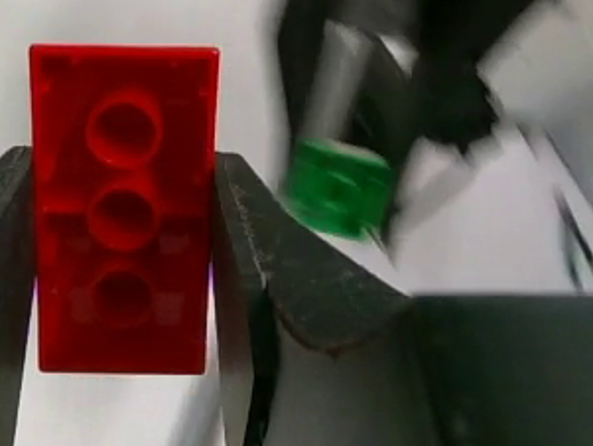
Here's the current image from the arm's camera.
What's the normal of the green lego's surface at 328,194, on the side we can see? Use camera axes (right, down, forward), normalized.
(0.06, 0.32, -0.95)
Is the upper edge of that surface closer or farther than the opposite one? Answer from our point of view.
closer
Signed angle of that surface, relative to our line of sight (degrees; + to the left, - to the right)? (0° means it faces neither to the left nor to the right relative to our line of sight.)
-6
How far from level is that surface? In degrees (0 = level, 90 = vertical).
56°
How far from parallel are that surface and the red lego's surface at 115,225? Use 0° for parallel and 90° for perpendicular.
8°
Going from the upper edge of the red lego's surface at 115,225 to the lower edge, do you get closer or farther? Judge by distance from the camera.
farther
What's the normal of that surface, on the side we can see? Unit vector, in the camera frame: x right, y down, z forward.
(0.17, 0.38, -0.91)
